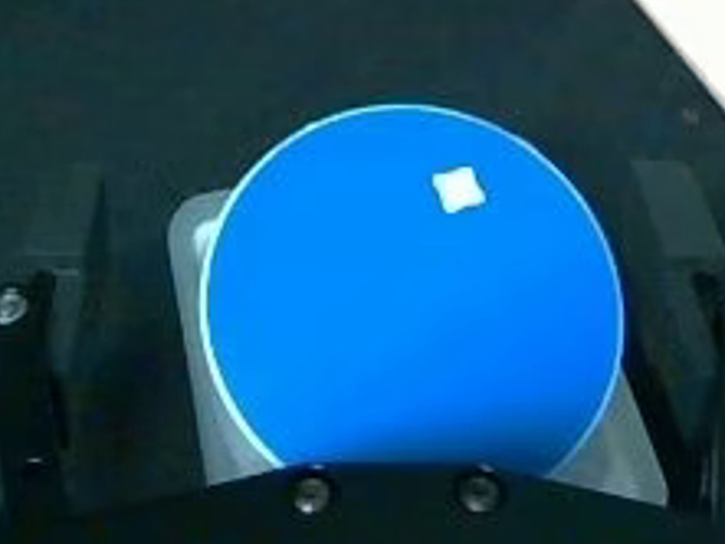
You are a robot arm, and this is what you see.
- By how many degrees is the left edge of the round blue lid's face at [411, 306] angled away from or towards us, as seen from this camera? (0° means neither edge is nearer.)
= Towards us by 2°
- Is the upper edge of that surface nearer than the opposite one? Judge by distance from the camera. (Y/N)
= N
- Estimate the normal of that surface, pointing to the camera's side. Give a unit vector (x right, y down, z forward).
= x=0.01, y=-0.44, z=-0.90
